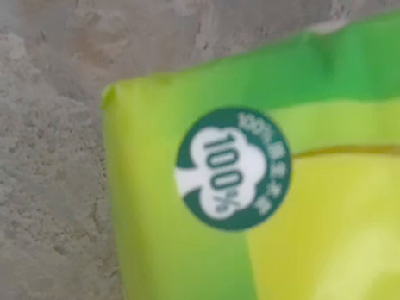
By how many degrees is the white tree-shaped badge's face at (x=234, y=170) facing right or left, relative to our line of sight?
0 deg
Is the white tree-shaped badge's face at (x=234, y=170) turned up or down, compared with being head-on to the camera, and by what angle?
Up by 7 deg
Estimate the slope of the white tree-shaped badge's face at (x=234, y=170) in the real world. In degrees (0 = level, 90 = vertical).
16 deg
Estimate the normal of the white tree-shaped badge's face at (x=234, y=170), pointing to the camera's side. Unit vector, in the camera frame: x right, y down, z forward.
(-0.05, -0.16, -0.99)
